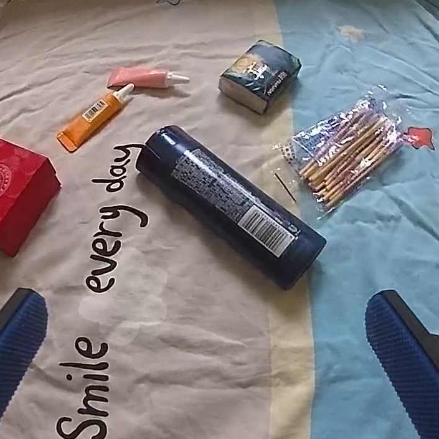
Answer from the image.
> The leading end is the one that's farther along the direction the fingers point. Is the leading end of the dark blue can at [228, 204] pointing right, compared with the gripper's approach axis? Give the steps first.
Ends: left [149, 137]; right [306, 270]
Axis, right to left (right, down, forward): [-0.72, -0.63, 0.30]
Fingers: [-0.04, -0.34, 0.94]
Result: no
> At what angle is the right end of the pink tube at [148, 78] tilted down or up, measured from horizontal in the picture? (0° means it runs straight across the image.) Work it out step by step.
Ends: right [189, 80]; left [107, 76]
Result: 3 deg down
